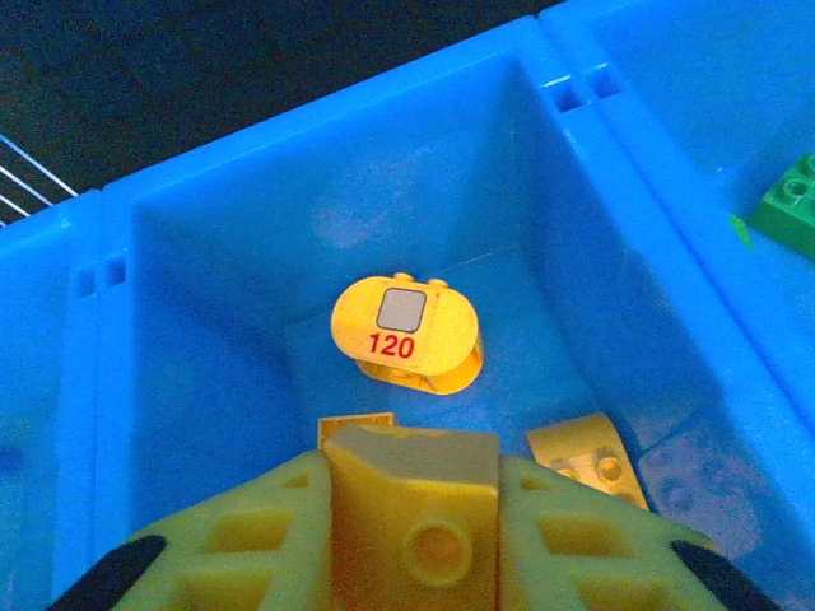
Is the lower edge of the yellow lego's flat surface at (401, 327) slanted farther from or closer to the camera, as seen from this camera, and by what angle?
20 degrees closer.
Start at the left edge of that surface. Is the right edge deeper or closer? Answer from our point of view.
Closer.
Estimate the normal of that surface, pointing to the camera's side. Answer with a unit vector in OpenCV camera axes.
(-0.21, -0.37, -0.90)
